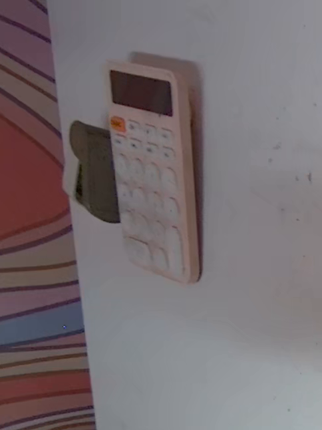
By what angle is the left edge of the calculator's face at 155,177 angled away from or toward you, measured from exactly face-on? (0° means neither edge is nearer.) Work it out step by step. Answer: Normal (right, down, forward): [-0.88, -0.02, -0.47]
Result: 62° away from me
